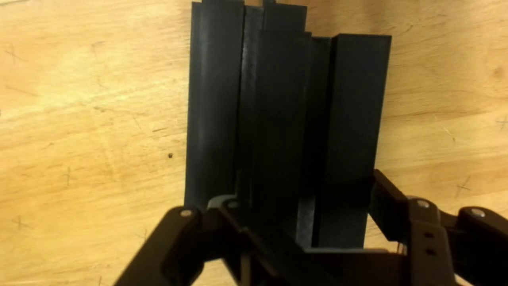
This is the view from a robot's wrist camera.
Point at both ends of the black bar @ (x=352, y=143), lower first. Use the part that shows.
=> (x=343, y=251) and (x=361, y=33)
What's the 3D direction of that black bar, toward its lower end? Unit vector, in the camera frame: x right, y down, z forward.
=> [-0.02, 0.98, 0.19]
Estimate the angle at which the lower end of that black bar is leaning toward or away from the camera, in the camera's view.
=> Away from the camera by 12 degrees.
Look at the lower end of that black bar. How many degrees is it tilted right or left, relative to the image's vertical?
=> Left by 5 degrees.
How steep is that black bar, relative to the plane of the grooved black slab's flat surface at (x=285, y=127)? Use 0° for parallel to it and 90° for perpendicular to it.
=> 0 degrees.
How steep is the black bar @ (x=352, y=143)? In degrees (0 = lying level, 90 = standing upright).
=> 1 degree.
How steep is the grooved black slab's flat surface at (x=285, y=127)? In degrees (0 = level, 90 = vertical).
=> 6 degrees.
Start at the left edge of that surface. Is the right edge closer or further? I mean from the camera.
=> Further.
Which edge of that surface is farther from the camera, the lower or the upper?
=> The lower edge.
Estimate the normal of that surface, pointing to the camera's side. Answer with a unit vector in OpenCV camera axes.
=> [0.11, 0.19, -0.97]
